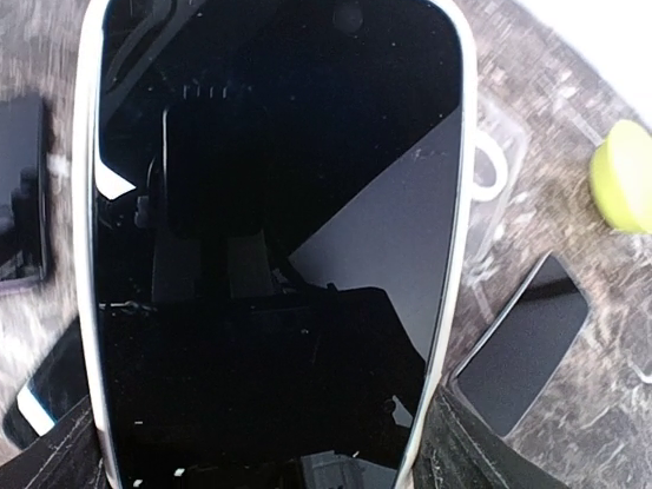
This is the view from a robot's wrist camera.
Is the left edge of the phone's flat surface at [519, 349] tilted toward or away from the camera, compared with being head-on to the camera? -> Toward
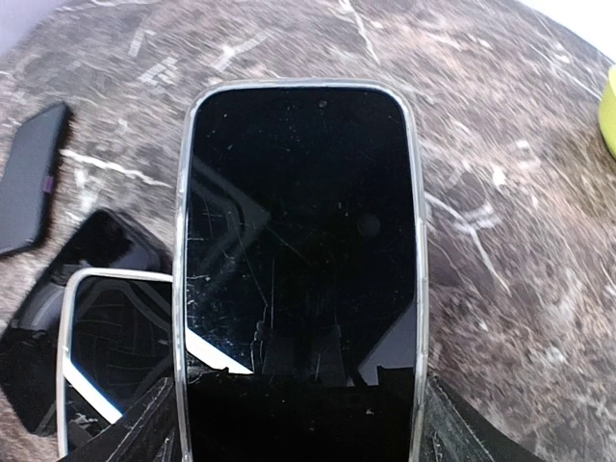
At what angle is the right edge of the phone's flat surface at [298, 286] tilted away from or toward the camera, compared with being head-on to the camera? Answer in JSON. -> {"direction": "toward", "degrees": 1}
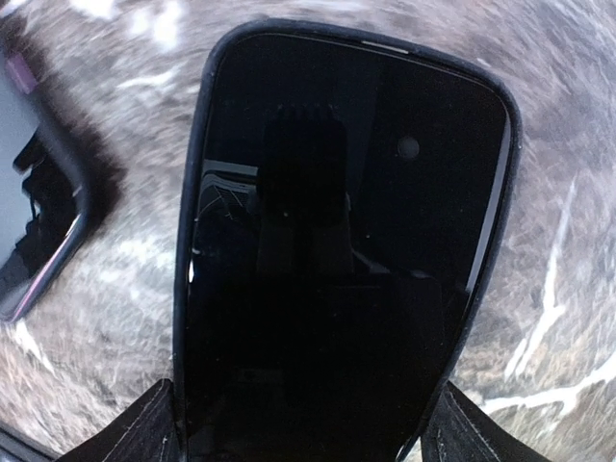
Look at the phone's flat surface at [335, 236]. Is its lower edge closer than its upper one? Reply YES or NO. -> NO
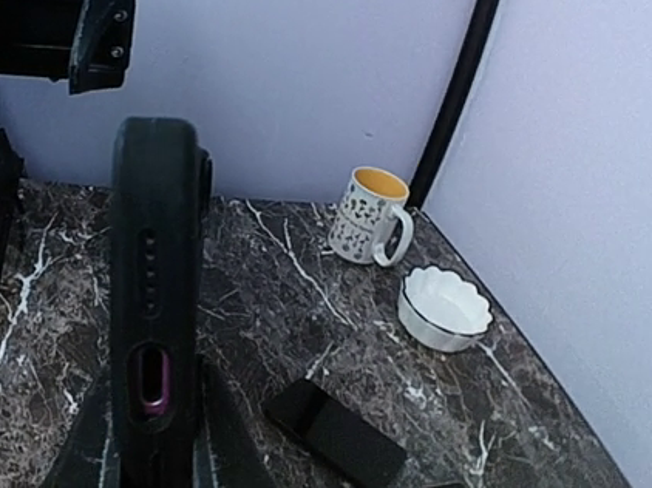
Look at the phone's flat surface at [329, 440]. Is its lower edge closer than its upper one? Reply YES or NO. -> YES
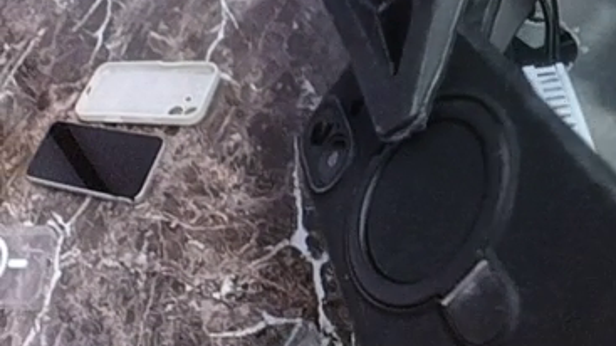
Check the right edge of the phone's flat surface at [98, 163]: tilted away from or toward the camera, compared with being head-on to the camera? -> Toward
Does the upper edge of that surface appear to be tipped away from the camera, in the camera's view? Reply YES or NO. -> YES
